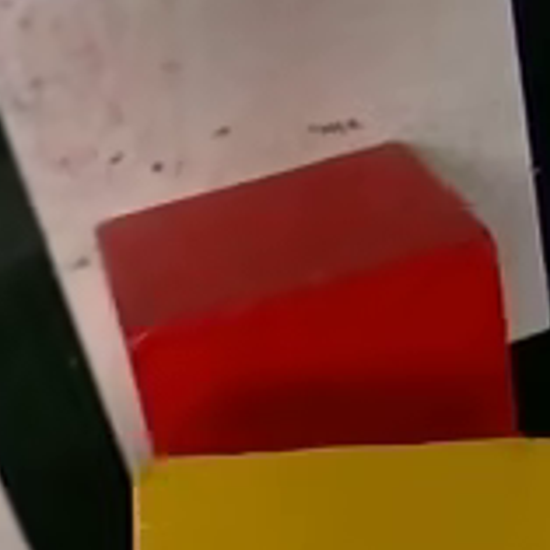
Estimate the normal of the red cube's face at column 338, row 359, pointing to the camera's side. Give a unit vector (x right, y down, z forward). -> x=0.14, y=0.22, z=-0.96
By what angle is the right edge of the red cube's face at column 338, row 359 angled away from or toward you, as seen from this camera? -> 11 degrees away from me.
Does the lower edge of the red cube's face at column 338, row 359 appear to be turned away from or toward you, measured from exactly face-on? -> Away from me.
